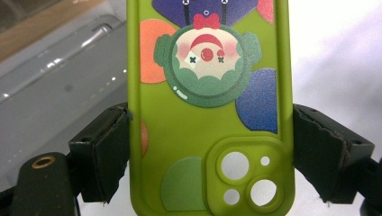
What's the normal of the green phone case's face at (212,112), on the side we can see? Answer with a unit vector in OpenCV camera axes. x=-0.02, y=-0.01, z=-1.00
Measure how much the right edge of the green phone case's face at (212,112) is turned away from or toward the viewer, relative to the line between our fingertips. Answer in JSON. {"direction": "toward", "degrees": 1}
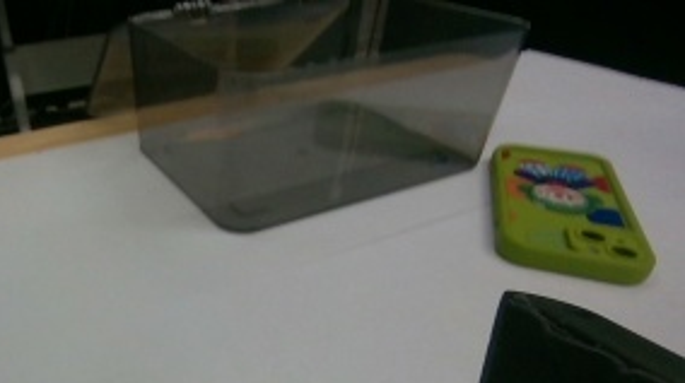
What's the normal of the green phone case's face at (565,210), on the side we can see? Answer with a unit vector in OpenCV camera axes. x=0.14, y=-0.88, z=-0.46
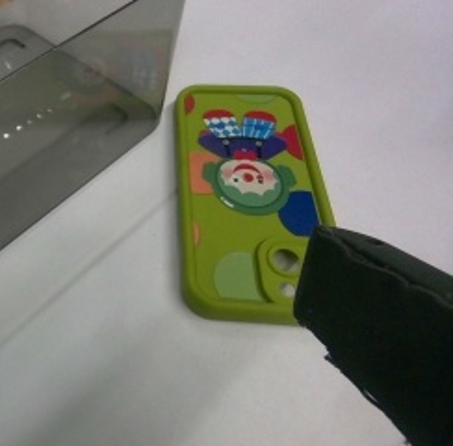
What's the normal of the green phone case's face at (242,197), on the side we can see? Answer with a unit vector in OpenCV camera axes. x=0.25, y=-0.53, z=-0.81
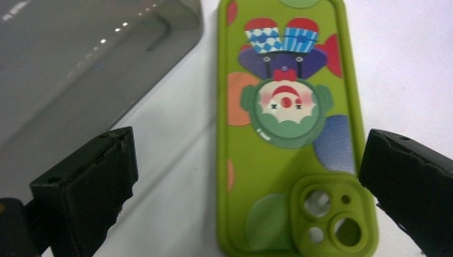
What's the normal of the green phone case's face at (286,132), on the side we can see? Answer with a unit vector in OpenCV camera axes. x=-0.02, y=-0.25, z=-0.97
